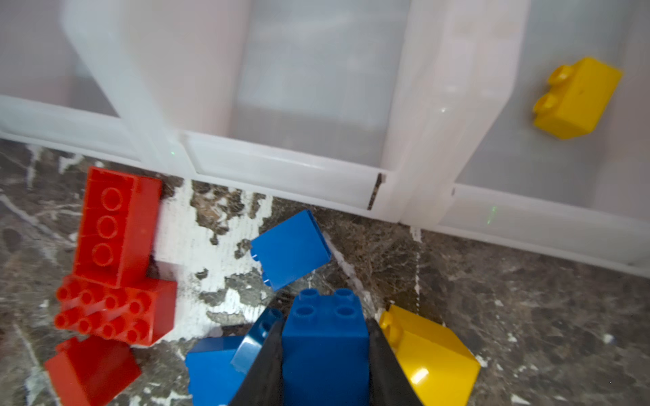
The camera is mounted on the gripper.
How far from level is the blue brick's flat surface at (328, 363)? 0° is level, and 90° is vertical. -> 8 degrees
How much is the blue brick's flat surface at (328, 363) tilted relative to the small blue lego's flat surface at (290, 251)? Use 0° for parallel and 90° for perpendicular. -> 7 degrees
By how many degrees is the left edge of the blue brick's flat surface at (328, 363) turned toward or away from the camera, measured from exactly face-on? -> away by 1 degree
